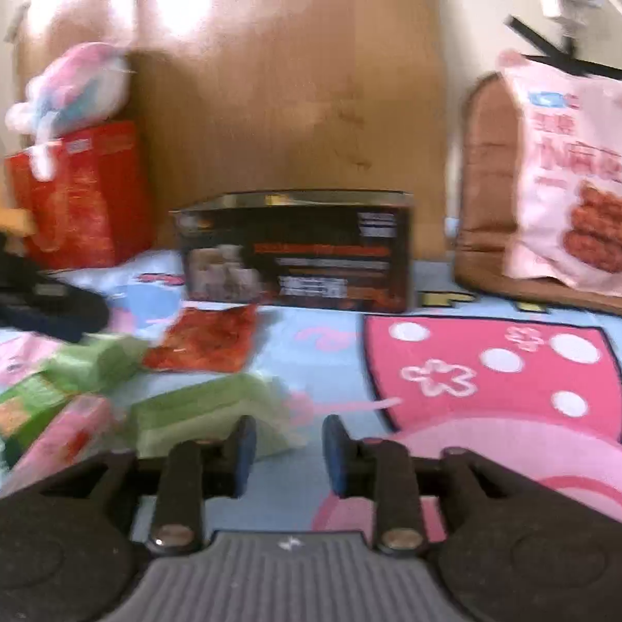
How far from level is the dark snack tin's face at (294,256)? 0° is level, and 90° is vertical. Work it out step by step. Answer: Normal (right, down, forward): x=-0.25, y=0.39, z=-0.89
Up: x=-0.06, y=-0.90, z=-0.43
Result: 87 deg.
